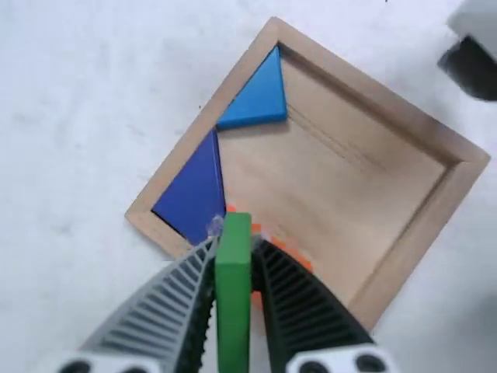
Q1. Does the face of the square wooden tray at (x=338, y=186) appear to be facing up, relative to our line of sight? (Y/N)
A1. Y

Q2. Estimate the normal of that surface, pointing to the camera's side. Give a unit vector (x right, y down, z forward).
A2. (-0.12, -0.15, -0.98)

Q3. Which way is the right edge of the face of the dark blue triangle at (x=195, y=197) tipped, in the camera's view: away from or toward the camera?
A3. Toward.

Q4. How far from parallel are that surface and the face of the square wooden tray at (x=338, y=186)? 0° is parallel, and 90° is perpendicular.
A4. 3°.

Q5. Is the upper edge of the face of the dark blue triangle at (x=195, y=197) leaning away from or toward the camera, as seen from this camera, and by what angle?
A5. Away by 5°.

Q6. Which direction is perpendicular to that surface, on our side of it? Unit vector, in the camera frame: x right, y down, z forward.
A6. (-0.07, -0.12, -0.99)

